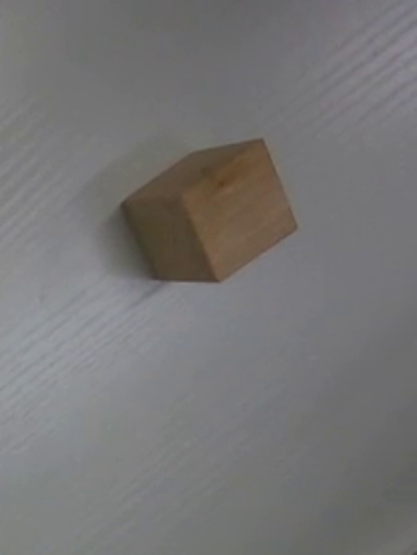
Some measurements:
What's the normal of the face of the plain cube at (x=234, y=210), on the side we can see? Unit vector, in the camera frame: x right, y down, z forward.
(0.59, 0.05, -0.81)
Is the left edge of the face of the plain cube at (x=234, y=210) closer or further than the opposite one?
Closer.
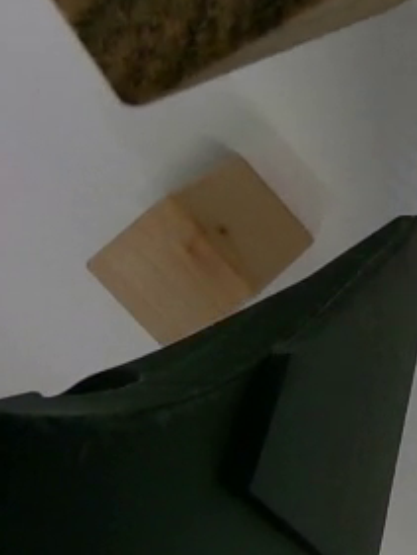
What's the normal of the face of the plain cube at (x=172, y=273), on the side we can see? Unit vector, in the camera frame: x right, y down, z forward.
(-0.49, 0.42, -0.77)
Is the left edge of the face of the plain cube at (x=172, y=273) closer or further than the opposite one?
Further.
